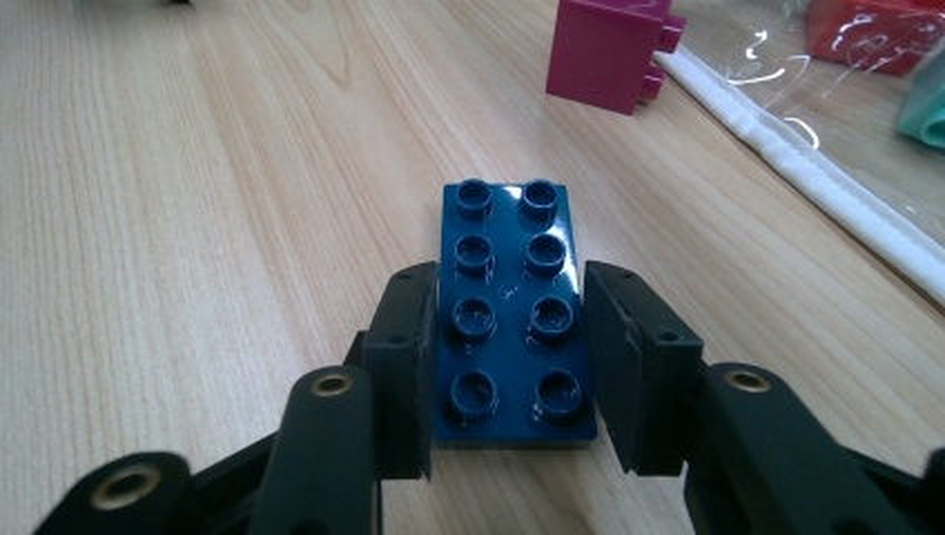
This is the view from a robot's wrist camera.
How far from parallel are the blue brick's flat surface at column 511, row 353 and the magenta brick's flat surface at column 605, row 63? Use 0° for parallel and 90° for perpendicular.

90°.

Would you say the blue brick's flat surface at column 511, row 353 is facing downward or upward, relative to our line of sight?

Up.

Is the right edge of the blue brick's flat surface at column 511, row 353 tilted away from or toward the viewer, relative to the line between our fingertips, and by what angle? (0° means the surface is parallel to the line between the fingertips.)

2° toward.

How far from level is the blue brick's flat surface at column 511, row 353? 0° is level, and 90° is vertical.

1°.

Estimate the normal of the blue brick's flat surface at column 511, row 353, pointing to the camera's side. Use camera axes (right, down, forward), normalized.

(-0.02, -0.53, -0.85)

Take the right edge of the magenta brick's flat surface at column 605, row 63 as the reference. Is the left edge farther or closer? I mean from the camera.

Farther.

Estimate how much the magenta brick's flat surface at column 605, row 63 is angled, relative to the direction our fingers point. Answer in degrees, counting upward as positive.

-40

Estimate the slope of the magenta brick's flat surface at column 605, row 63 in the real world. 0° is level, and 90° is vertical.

89°.

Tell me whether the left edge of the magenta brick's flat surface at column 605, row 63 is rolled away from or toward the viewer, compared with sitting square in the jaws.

Away.

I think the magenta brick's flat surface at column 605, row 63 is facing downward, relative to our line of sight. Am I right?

Yes.

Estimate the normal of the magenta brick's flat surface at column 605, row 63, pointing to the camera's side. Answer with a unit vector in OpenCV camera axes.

(-0.37, 0.79, -0.50)

